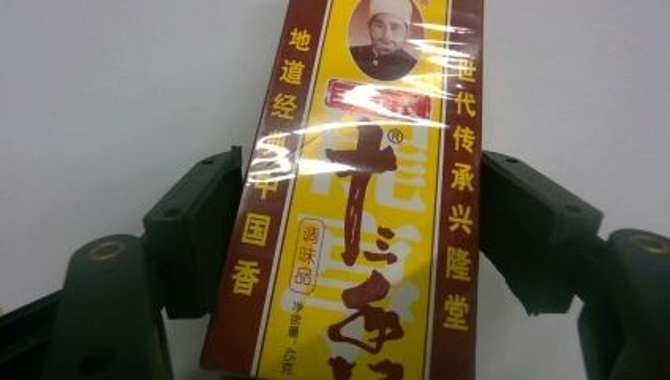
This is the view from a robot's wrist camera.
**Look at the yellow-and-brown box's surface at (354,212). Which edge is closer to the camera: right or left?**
left

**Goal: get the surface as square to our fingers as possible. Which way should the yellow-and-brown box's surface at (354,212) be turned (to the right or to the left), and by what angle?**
turn it 6 degrees left

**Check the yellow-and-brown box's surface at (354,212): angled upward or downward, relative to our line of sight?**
up

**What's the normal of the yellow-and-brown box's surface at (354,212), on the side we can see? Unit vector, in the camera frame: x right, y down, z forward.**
x=0.08, y=-0.31, z=-0.95

